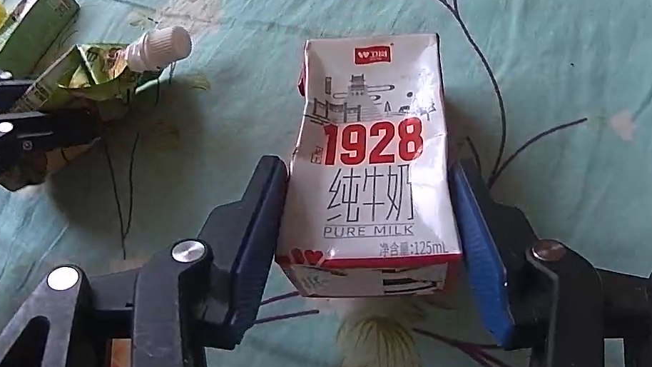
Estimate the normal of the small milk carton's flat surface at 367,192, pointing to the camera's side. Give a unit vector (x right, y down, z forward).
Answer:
x=-0.16, y=-0.57, z=-0.81
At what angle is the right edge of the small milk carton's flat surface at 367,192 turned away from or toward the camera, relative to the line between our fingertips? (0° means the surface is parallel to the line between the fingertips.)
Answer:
toward by 6 degrees
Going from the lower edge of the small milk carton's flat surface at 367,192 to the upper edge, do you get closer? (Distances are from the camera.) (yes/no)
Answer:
no
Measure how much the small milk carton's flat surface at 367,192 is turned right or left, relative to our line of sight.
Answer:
left by 6 degrees
